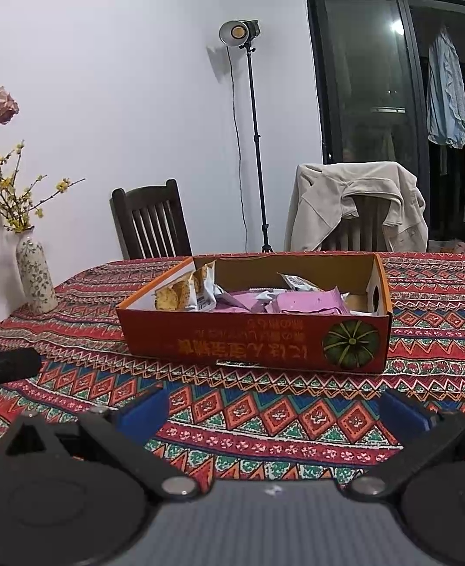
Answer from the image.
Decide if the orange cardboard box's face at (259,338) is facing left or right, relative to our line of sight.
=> Left.
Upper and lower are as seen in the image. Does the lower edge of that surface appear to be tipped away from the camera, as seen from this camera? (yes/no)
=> Yes.
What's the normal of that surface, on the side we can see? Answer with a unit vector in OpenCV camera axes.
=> x=-0.33, y=0.39, z=-0.86
